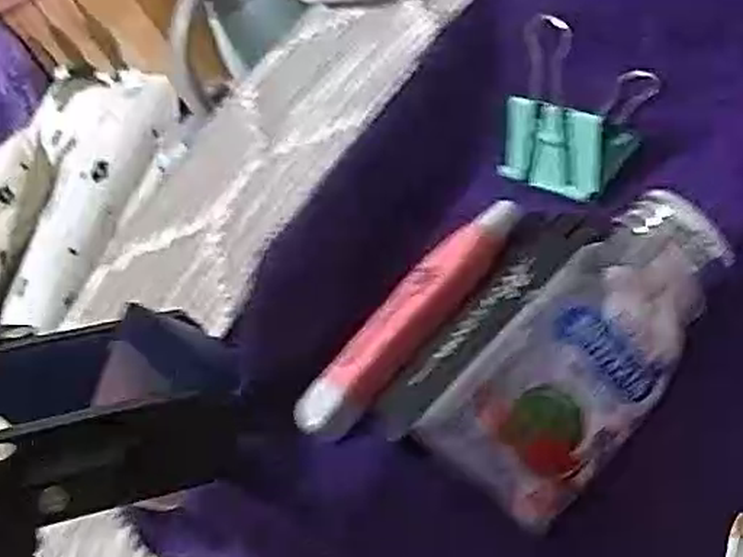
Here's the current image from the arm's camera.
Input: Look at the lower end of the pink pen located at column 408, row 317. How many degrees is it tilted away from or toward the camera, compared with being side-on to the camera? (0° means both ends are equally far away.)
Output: Toward the camera by 3 degrees
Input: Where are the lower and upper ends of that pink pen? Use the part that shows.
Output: column 307, row 435 and column 516, row 204
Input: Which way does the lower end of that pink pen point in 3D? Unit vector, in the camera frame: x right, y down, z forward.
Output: (-0.69, 0.72, -0.05)
